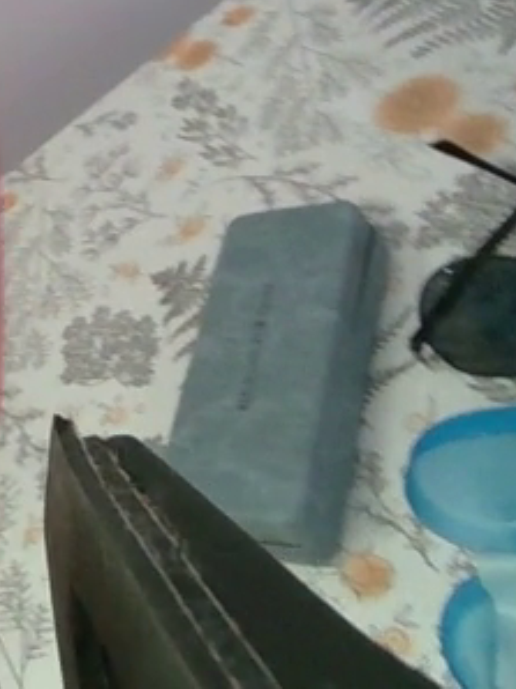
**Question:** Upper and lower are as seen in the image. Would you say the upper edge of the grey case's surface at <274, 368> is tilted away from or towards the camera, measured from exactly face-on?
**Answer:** away

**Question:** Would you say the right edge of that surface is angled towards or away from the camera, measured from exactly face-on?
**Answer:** towards

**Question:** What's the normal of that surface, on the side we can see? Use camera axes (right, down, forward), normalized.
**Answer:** [-0.41, -0.55, -0.72]

